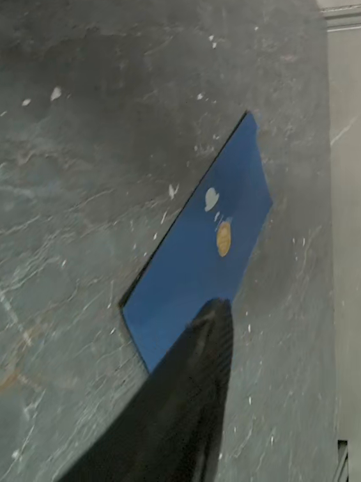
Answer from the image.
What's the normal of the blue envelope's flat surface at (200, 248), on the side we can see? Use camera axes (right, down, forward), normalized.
(0.85, 0.00, -0.52)
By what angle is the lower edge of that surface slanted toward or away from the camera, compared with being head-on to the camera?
0 deg
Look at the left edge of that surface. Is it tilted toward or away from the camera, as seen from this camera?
toward the camera
